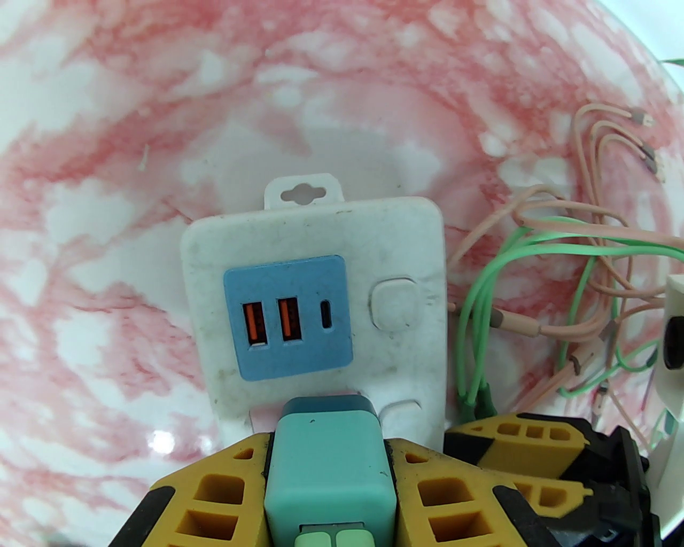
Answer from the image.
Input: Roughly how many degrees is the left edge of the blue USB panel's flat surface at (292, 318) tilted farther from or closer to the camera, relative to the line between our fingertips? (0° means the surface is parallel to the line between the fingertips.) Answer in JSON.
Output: {"direction": "closer", "degrees": 8}
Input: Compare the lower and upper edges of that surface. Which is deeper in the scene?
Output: lower
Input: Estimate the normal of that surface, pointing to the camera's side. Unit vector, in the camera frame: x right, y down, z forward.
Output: (0.21, 0.16, -0.97)
